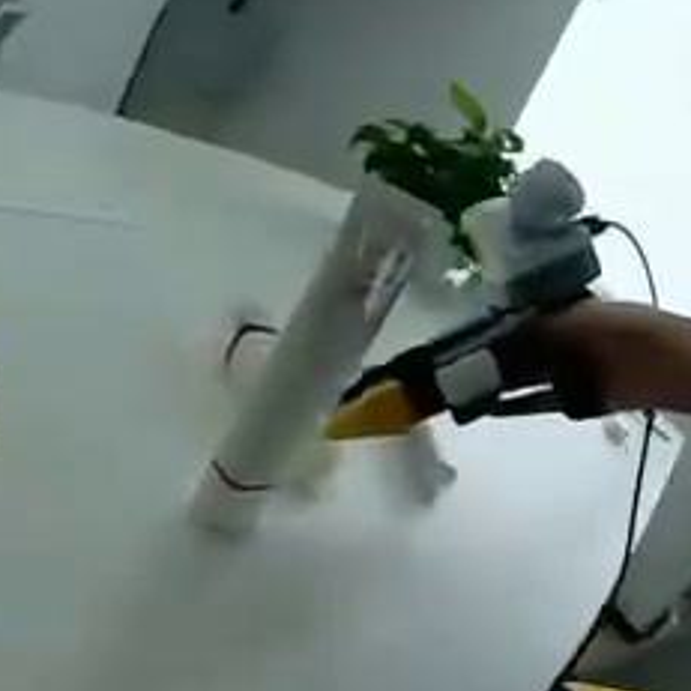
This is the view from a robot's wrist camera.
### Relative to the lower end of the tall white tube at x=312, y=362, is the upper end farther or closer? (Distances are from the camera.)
Closer.

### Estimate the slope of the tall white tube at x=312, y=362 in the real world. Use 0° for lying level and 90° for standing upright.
89 deg.

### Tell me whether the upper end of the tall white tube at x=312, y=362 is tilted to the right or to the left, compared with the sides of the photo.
Right.

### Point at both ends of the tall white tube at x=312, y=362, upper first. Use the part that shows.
x=408, y=194 and x=210, y=528

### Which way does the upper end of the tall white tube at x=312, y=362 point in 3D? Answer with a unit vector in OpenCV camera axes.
x=0.50, y=-0.81, z=-0.29

